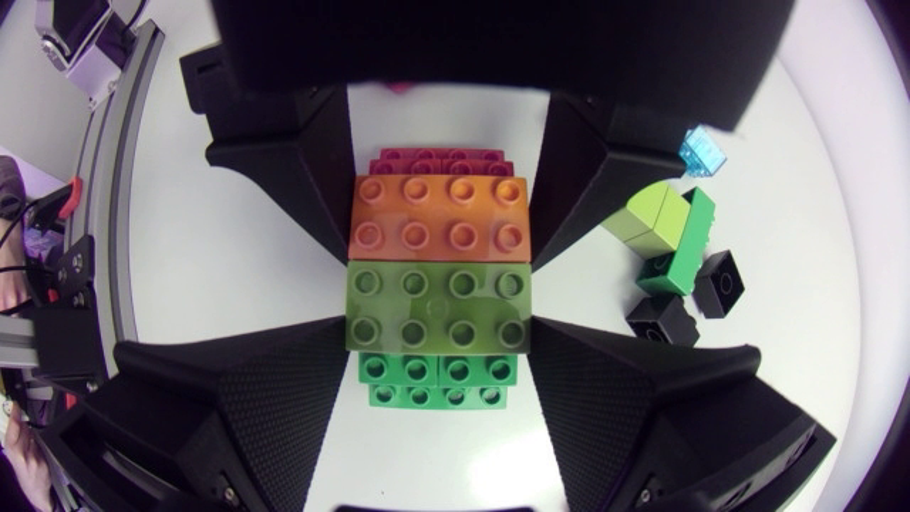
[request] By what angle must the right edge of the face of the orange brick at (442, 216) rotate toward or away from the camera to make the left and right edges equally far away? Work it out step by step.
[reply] Normal (right, down, forward): x=0.04, y=-0.15, z=-0.99
Result: 0 degrees
